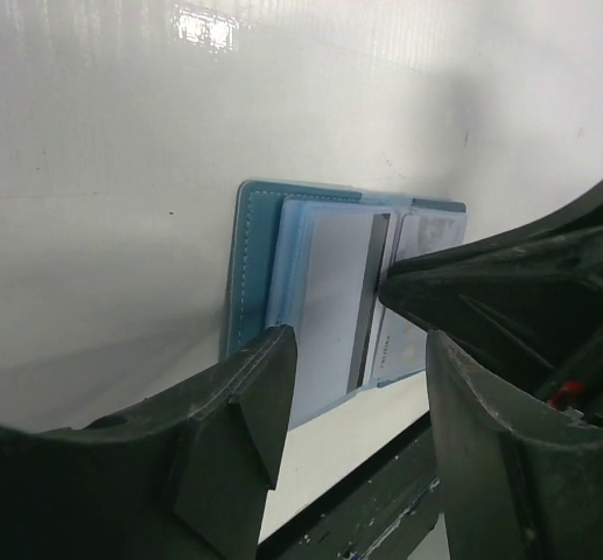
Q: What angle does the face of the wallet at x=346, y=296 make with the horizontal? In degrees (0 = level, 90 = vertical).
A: 1 deg
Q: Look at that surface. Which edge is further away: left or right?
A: right
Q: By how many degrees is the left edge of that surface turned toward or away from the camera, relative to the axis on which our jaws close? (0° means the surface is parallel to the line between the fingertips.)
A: 52 deg toward
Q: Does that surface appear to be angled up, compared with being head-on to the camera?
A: no
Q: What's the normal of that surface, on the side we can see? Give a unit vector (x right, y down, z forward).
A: x=0.68, y=0.31, z=-0.66
